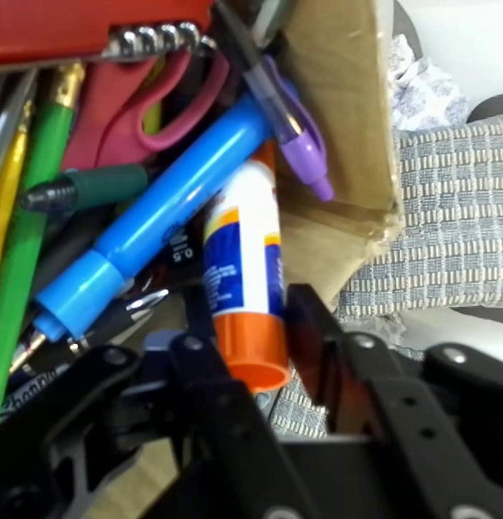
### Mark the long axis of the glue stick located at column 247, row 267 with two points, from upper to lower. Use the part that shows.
column 241, row 144 and column 253, row 392

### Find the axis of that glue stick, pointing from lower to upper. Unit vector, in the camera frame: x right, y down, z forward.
x=-0.05, y=-0.85, z=0.53

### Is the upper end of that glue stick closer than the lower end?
Nope

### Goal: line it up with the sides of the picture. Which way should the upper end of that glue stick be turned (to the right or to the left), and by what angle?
Turn it 3 degrees to the right

